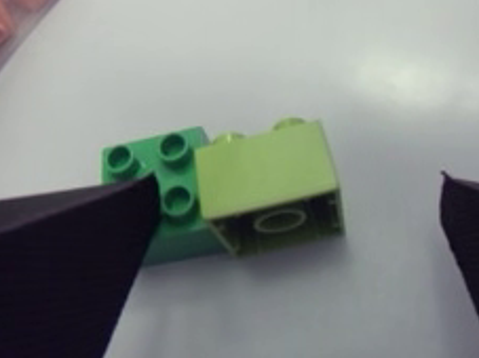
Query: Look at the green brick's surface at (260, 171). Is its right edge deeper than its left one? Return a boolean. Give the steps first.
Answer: Normal (right, down, forward): (-0.26, -0.41, -0.87)
Result: false
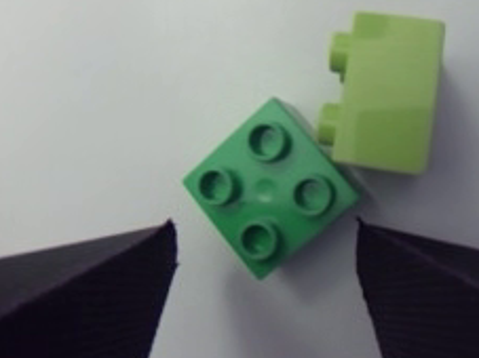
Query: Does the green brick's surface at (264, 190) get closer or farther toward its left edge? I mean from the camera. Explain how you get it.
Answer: Normal (right, down, forward): (-0.28, 0.04, -0.96)
Result: farther
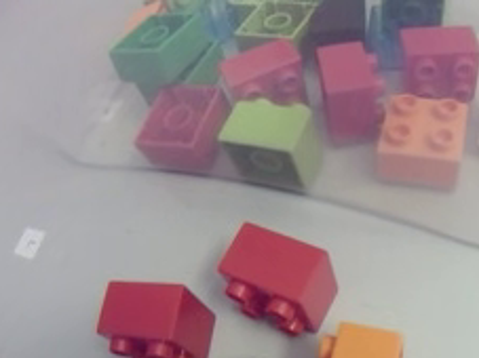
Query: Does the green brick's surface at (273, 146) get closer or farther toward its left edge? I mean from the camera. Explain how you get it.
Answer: Normal (right, down, forward): (-0.38, 0.86, -0.35)
Result: farther
